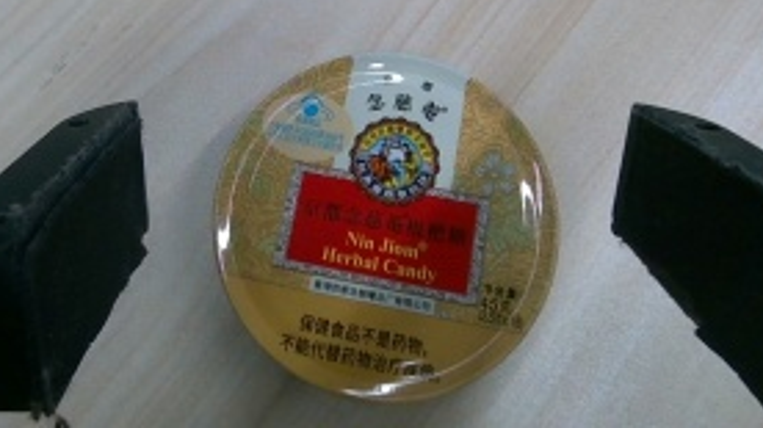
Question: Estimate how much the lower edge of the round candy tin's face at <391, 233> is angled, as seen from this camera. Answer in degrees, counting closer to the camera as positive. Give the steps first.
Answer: Normal (right, down, forward): [0.07, -0.08, -0.99]
Result: 3

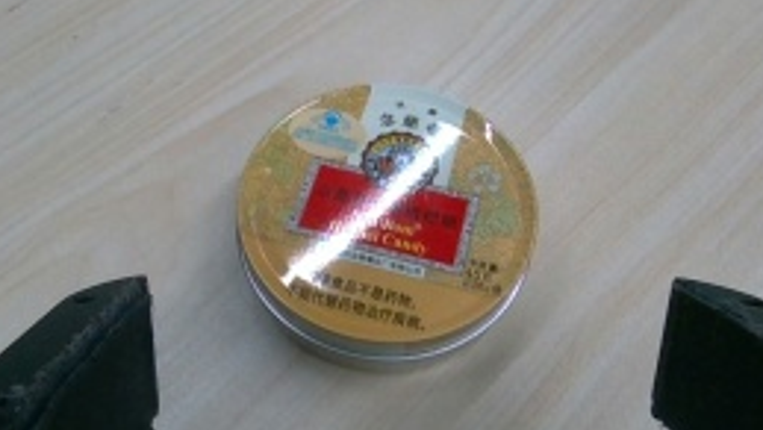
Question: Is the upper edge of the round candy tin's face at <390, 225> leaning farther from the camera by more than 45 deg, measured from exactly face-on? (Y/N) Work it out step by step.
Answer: Normal (right, down, forward): [0.05, -0.50, -0.86]
Result: N

